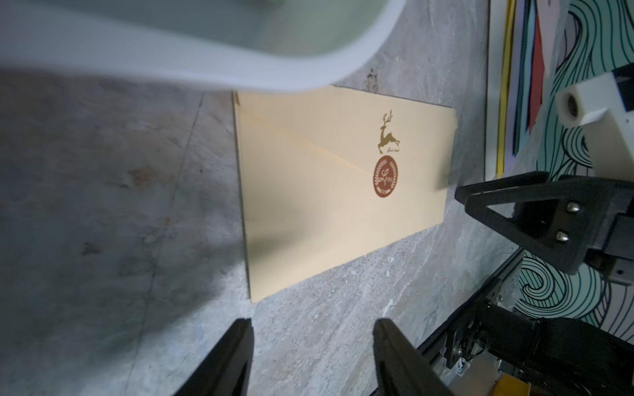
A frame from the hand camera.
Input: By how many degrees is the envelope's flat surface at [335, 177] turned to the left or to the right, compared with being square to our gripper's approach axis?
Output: To the right by 36°
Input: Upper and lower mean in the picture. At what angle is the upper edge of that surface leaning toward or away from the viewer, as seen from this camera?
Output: Toward the viewer by 8°
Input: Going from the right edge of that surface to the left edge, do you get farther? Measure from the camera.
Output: No
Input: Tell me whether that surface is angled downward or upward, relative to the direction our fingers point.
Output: Upward
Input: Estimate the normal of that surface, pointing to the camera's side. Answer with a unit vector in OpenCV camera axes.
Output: (0.59, 0.18, -0.78)
